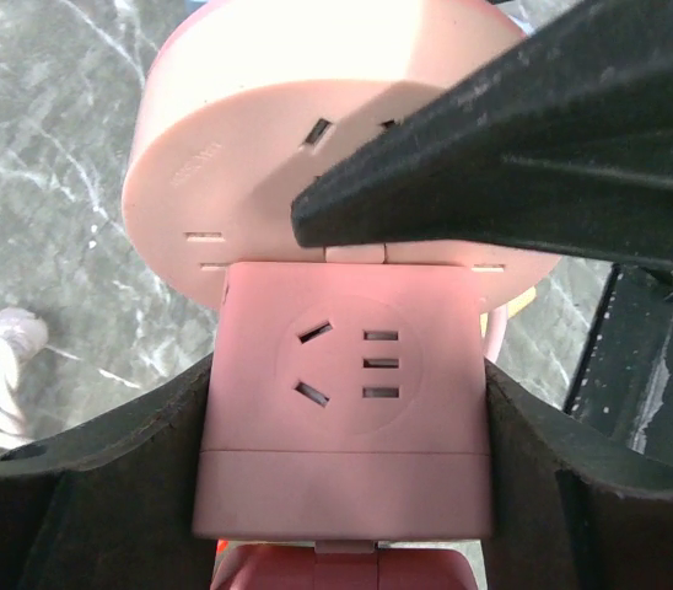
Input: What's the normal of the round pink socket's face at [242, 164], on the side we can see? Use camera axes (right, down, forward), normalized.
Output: [-0.03, 0.85, -0.52]
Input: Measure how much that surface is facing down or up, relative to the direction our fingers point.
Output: 8° down
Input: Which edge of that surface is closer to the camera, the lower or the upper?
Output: Upper
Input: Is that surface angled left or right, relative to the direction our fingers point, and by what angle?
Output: 1° right
